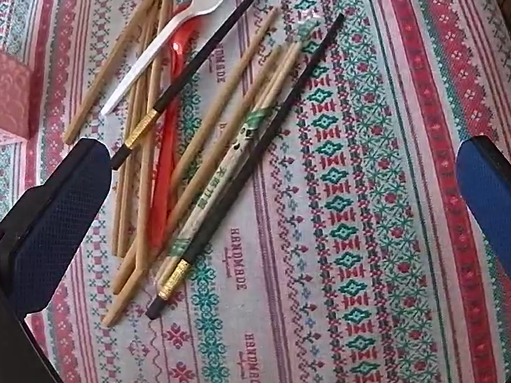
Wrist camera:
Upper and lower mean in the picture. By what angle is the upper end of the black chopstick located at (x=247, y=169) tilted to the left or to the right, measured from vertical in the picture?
to the right by 33 deg
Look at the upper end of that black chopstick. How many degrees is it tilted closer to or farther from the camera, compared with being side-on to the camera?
0 deg
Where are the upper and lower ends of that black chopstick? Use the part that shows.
(x=342, y=15) and (x=147, y=317)
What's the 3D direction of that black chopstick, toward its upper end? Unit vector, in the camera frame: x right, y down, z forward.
x=0.53, y=-0.85, z=-0.04
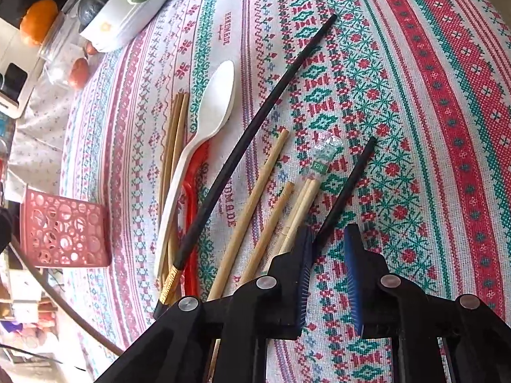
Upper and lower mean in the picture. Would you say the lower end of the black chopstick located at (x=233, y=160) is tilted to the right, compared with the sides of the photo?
no
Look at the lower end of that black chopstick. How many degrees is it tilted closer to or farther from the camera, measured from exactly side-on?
farther from the camera by 3 deg
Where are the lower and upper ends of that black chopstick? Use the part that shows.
(x=156, y=319) and (x=335, y=15)
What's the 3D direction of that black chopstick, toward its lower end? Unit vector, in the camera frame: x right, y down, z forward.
x=-0.51, y=0.86, z=0.09
